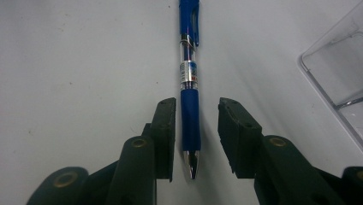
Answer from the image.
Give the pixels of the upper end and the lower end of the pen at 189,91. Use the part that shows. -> 188,0 and 190,178
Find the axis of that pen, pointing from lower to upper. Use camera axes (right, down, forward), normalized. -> (0.00, -0.96, 0.30)
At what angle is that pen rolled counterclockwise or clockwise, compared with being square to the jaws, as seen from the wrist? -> 0 degrees
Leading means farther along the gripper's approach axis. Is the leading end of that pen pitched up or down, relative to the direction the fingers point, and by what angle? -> 55 degrees up
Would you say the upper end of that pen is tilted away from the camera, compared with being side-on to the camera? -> yes
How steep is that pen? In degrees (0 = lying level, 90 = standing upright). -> 0 degrees
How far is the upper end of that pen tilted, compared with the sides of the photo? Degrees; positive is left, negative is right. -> 1
